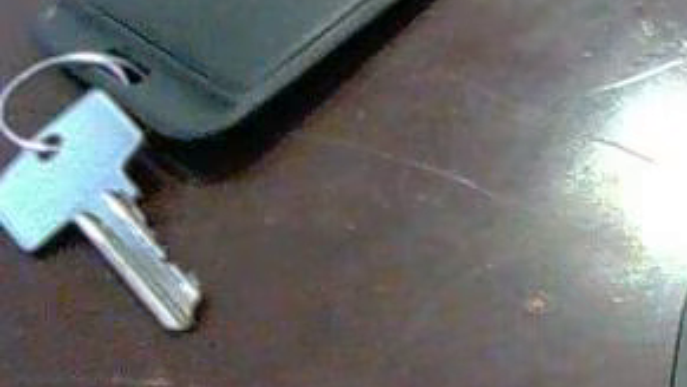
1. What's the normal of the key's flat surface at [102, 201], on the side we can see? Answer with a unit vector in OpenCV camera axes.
[-0.33, -0.50, -0.80]
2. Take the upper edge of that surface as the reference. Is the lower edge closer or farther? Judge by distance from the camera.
Closer
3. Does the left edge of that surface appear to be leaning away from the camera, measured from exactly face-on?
Yes
